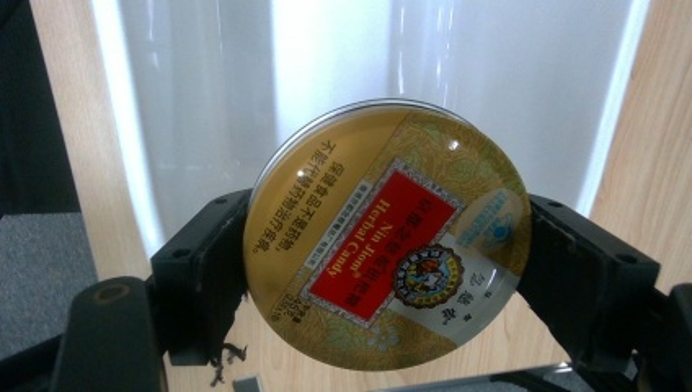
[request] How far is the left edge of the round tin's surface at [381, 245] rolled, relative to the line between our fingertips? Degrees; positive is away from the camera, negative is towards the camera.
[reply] -4
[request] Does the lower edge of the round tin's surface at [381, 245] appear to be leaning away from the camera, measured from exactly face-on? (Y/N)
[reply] Y
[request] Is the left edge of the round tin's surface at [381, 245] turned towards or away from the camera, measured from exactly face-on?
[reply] Towards
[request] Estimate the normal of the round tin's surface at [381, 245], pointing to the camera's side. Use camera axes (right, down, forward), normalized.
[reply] (0.07, 0.28, -0.96)
